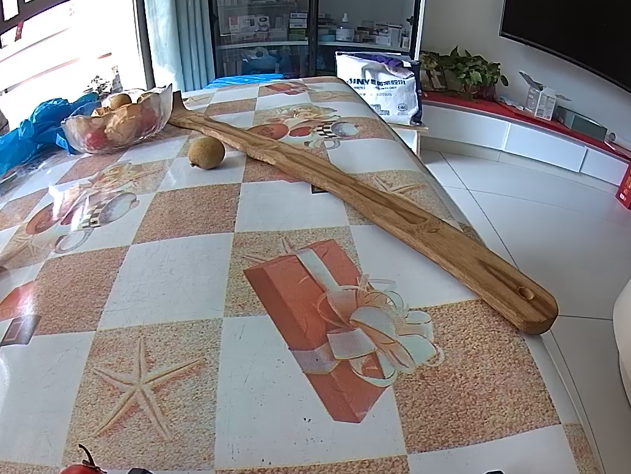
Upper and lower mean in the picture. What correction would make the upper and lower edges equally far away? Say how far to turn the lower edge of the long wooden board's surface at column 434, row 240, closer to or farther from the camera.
Turn it farther from the camera by 54 degrees
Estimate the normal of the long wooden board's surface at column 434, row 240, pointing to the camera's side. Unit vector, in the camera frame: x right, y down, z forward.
[-0.07, -0.80, -0.59]
